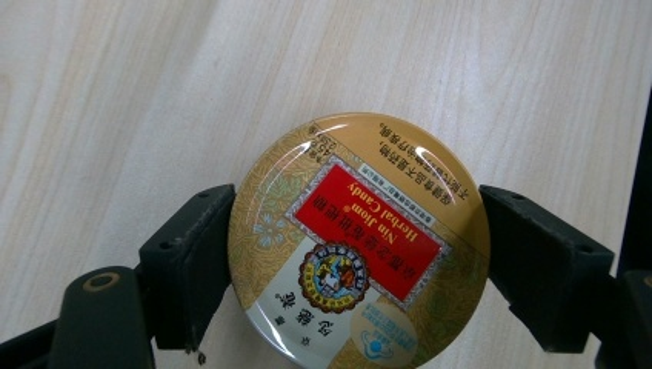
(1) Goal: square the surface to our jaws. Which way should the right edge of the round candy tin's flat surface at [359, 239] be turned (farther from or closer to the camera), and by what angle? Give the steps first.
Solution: Normal (right, down, forward): [0.05, -0.08, -1.00]
Line between the fingertips: [1.00, 0.00, 0.00]
Result: Turn it 3° closer to the camera
